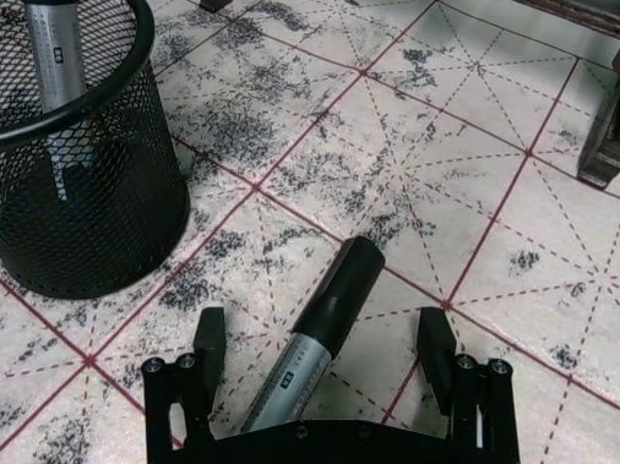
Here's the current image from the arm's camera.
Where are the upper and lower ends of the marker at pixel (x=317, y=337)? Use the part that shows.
(x=372, y=242) and (x=256, y=443)

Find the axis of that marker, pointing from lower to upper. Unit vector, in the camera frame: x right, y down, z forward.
(0.51, -0.75, 0.43)

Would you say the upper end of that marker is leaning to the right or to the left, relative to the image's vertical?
To the right.

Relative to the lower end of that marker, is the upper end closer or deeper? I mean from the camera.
Deeper.

